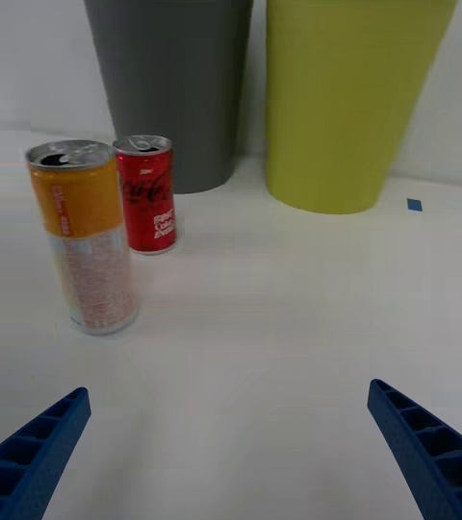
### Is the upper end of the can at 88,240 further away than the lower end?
Nope

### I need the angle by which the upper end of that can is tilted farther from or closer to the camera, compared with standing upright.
0 deg

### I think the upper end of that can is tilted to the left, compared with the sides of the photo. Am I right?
Yep

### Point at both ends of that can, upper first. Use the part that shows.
67,140 and 107,333

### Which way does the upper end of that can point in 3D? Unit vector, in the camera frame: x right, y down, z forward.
(0.05, -0.83, -0.55)

